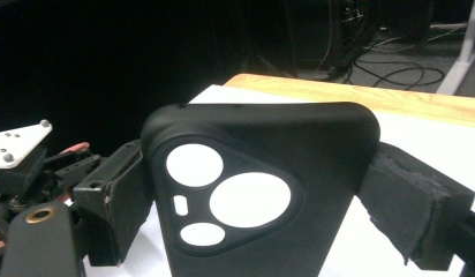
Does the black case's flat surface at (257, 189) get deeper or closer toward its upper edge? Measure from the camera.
closer

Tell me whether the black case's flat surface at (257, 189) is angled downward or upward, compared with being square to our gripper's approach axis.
downward

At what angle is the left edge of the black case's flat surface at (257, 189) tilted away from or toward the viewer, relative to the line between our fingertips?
2° toward the viewer

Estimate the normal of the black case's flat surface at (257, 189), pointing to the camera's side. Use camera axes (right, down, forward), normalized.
x=0.07, y=0.44, z=-0.89

